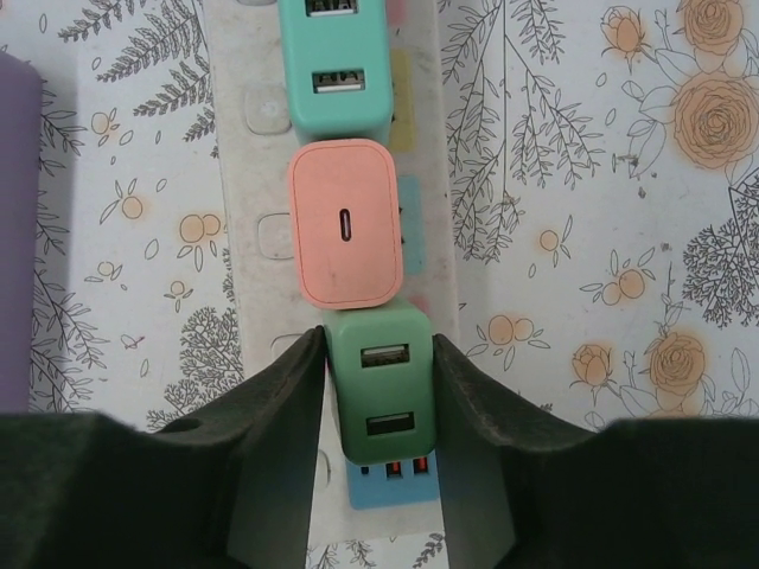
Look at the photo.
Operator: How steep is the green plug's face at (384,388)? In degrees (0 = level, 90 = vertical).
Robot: 1°
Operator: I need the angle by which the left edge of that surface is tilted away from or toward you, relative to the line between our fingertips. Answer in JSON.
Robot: {"direction": "toward", "degrees": 5}
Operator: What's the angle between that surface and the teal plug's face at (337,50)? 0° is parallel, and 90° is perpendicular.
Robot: 2°
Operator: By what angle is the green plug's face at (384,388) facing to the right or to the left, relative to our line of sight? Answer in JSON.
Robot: {"direction": "right", "degrees": 6}
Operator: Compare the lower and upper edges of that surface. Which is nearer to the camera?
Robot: Upper
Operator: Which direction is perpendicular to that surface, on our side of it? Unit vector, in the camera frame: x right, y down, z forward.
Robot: (0.09, 0.10, -0.99)
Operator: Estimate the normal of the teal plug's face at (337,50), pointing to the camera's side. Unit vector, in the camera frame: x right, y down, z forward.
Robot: (0.05, 0.10, -0.99)
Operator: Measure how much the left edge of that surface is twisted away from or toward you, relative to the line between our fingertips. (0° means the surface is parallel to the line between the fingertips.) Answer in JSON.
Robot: {"direction": "toward", "degrees": 4}
